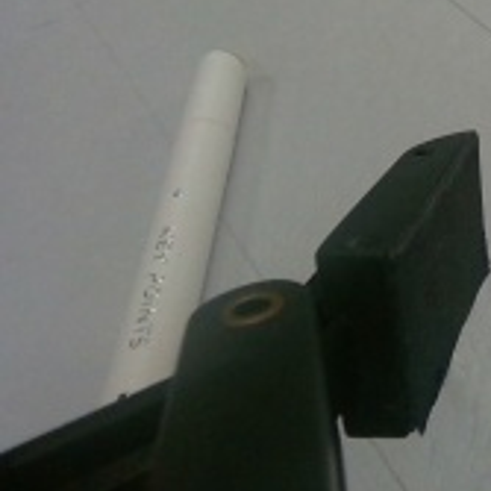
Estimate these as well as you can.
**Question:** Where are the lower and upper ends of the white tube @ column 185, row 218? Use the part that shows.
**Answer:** column 134, row 401 and column 230, row 54

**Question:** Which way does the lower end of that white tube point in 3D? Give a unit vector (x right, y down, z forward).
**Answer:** (-0.11, 0.83, -0.54)

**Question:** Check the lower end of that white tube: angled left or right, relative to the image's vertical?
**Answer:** left

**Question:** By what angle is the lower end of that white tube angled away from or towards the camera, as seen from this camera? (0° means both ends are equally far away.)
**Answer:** 36° towards the camera

